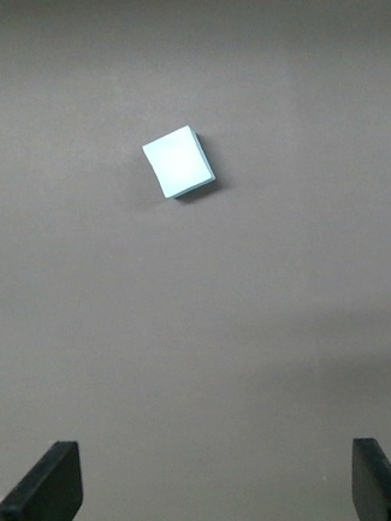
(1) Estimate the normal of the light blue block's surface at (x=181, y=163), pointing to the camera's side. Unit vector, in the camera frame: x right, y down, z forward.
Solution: x=-0.15, y=0.13, z=-0.98
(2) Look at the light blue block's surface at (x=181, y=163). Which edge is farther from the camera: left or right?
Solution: The left edge
